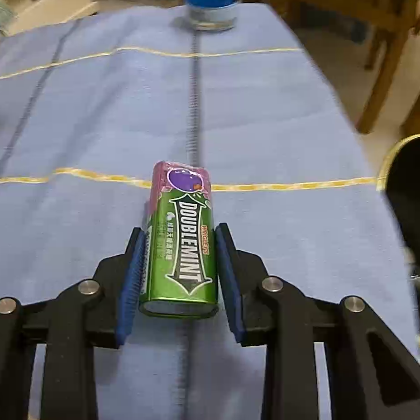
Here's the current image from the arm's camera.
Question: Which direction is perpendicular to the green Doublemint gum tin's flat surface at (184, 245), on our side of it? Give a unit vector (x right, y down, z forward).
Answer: x=0.31, y=-0.56, z=-0.77

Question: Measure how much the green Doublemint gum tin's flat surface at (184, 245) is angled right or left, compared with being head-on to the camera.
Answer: 16° right

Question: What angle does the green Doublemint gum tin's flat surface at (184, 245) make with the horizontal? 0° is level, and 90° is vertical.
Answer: 19°

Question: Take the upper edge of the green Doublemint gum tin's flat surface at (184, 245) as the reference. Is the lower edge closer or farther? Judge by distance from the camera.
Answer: closer

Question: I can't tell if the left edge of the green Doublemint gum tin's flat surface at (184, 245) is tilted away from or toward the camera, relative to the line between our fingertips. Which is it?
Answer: toward

